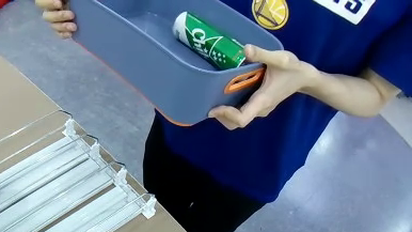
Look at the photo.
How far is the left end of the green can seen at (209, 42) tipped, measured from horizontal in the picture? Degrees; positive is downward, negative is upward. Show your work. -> Ends: left (174, 21); right (242, 65)
Result: -33
